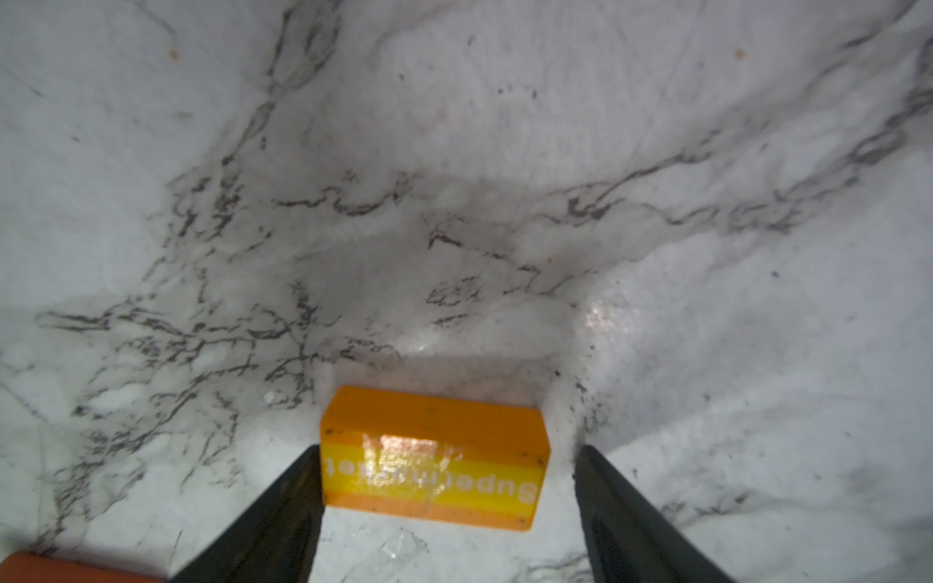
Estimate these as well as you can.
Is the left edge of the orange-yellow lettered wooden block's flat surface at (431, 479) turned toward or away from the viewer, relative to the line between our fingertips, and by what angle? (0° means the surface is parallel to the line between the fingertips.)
away by 4°
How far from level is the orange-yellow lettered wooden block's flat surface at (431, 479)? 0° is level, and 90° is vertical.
4°
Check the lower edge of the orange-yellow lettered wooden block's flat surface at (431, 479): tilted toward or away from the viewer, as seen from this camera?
away
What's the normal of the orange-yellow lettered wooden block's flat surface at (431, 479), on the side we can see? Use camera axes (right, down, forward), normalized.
(-0.03, 0.31, -0.95)
